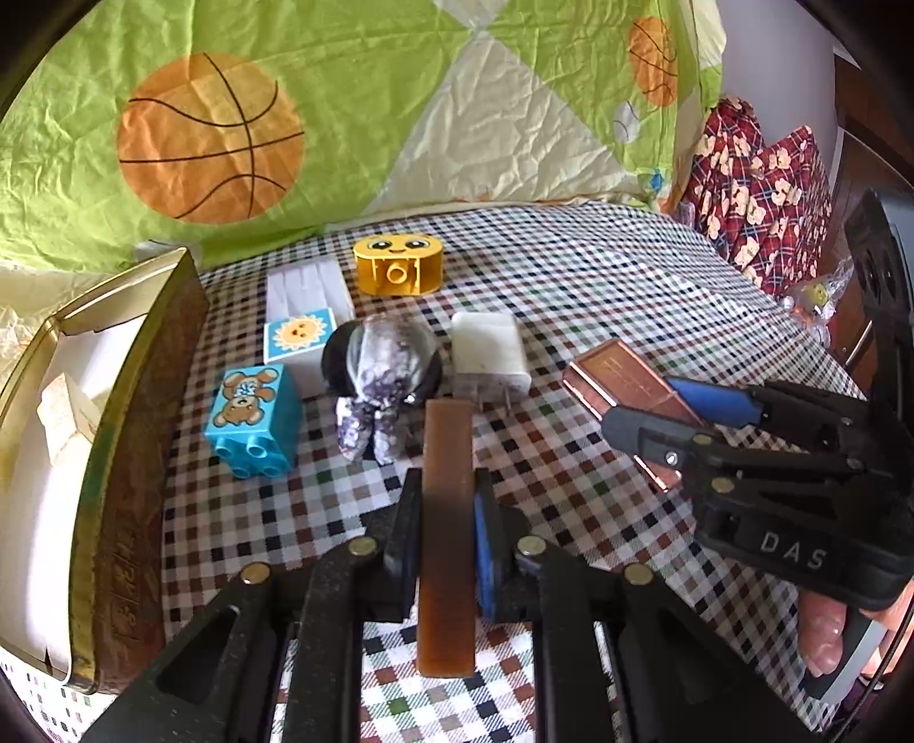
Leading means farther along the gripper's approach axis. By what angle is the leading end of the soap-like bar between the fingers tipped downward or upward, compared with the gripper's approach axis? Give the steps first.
Ends: upper (452, 398); lower (443, 677)
Axis, lower to upper (right, down, forward): (0.02, -0.83, 0.55)
Fingers: (-0.04, -0.21, 0.98)
Result: Up by 44°.

